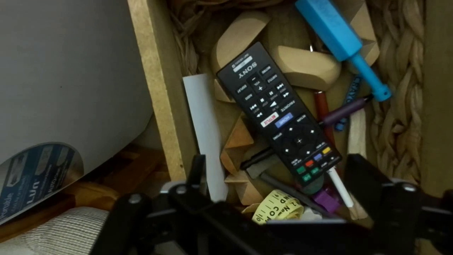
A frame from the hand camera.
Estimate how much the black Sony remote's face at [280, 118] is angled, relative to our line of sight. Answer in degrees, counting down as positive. 12
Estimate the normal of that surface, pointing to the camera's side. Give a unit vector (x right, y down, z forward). x=-0.05, y=0.24, z=-0.97
